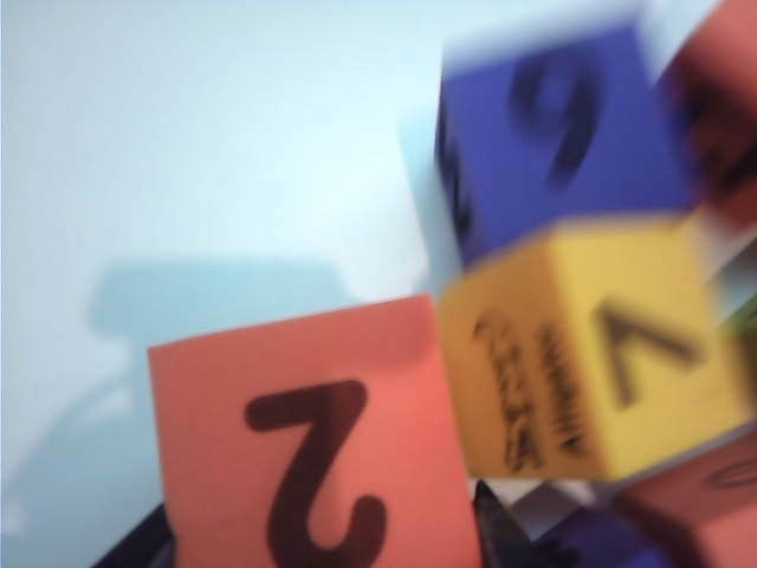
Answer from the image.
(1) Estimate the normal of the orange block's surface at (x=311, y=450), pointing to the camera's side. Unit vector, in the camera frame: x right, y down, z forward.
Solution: (0.14, -0.15, -0.98)
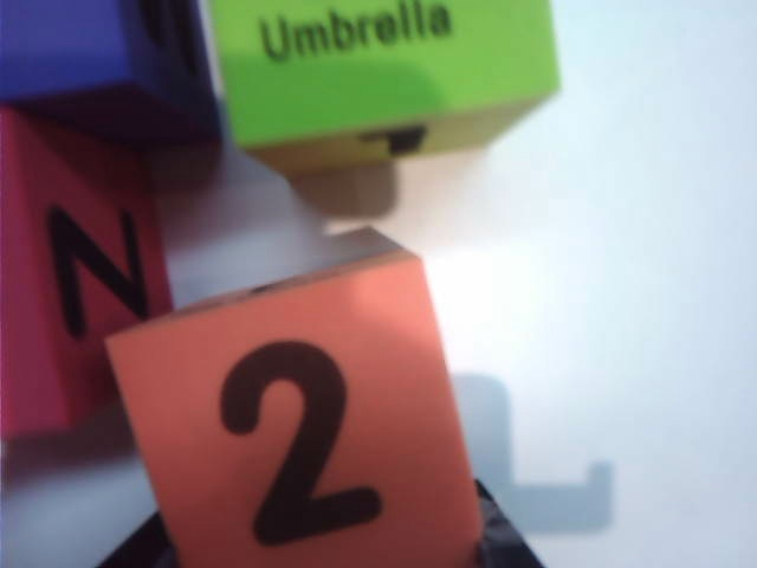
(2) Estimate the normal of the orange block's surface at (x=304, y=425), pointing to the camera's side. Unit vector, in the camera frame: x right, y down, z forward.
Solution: (0.02, 0.11, -0.99)
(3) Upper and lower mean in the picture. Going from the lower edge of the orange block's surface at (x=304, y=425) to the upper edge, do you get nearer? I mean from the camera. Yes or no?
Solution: Yes
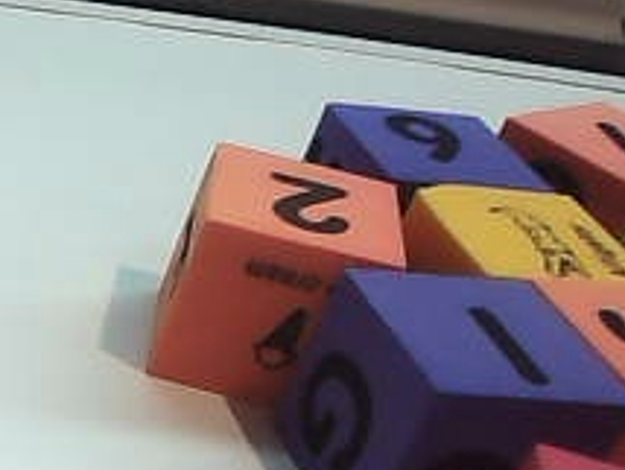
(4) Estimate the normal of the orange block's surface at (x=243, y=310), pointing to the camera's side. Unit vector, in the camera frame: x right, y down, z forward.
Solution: (0.02, 0.45, -0.89)
